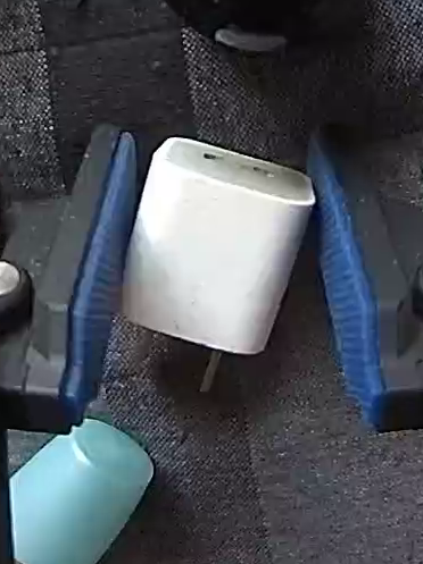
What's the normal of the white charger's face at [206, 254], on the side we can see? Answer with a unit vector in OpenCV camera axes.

x=-0.09, y=0.35, z=-0.93

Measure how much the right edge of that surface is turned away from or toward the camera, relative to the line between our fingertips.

4° toward the camera

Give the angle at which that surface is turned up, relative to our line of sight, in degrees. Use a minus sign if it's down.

-18

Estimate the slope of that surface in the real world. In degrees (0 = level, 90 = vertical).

5°

